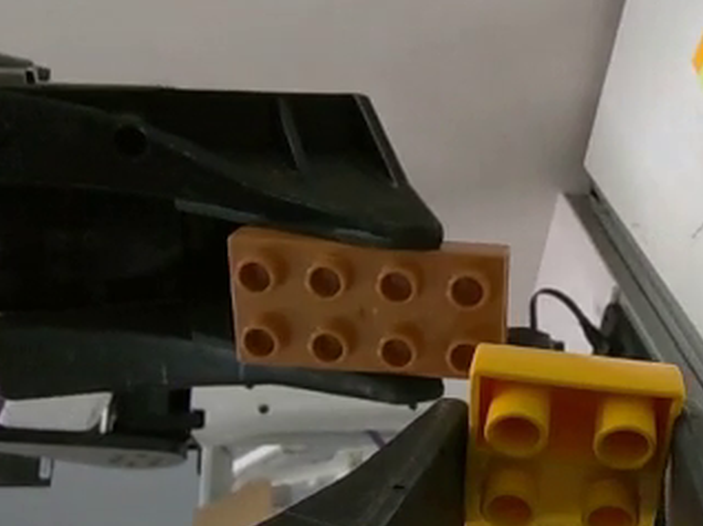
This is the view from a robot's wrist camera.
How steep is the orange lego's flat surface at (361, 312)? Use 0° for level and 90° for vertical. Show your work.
Normal (right, down, forward): x=-0.39, y=0.29, z=-0.87
Up: x=-0.99, y=-0.07, z=-0.10
Result: 63 degrees

